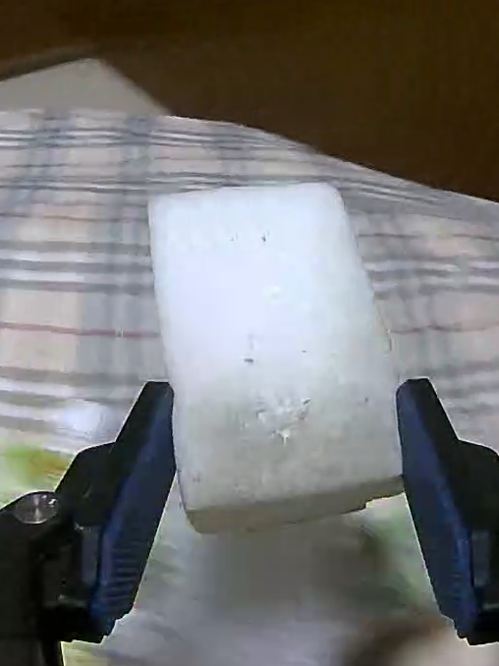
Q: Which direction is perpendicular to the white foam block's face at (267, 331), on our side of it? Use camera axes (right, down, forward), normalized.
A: x=-0.01, y=-0.46, z=-0.89
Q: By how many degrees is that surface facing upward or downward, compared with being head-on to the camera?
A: 28 degrees up
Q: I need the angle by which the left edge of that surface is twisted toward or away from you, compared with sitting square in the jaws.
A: 2 degrees toward
